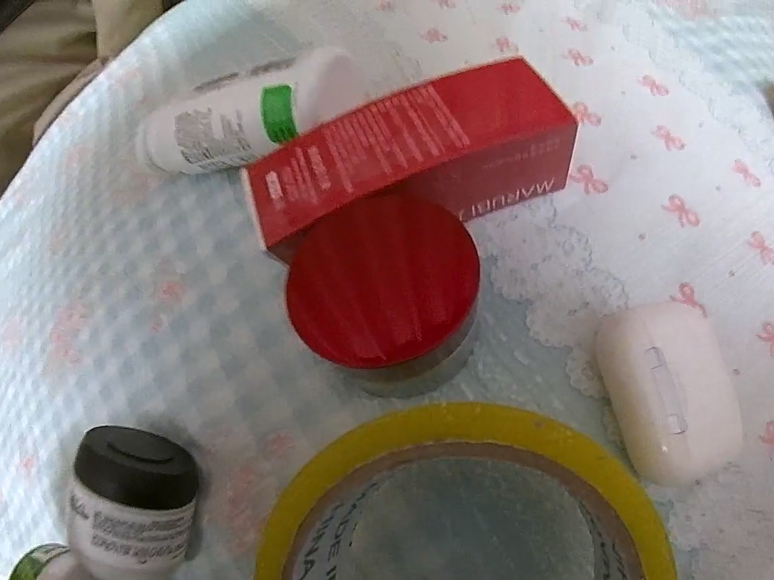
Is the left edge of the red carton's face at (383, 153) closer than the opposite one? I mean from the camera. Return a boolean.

False

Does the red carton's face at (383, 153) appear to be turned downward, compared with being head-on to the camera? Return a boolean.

False

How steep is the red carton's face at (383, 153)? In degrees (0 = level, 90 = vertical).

3 deg.

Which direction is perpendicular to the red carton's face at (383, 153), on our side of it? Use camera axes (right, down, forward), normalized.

x=-0.26, y=-0.34, z=-0.91

